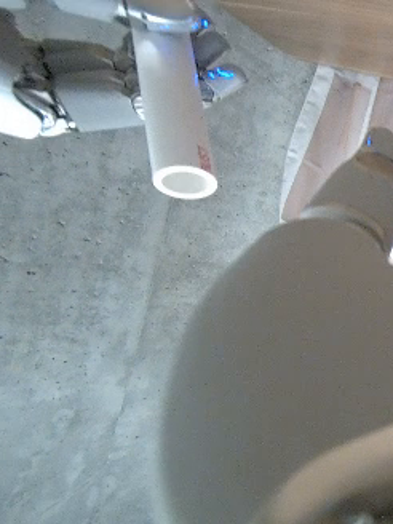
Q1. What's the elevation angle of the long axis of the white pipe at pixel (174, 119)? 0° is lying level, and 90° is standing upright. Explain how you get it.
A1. Ends: upper (157, 28); lower (189, 198)
Axis, lower to upper (right, down, forward): x=-0.12, y=-0.91, z=0.40
Up: x=-0.24, y=0.94, z=0.25
Result: 46°

